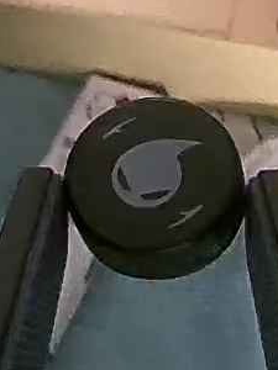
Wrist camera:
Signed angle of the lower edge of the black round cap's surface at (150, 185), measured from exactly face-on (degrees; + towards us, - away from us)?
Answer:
21
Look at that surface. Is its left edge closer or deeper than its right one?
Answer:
Deeper
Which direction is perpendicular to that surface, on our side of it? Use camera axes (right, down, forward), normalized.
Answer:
x=-0.15, y=-0.36, z=-0.92
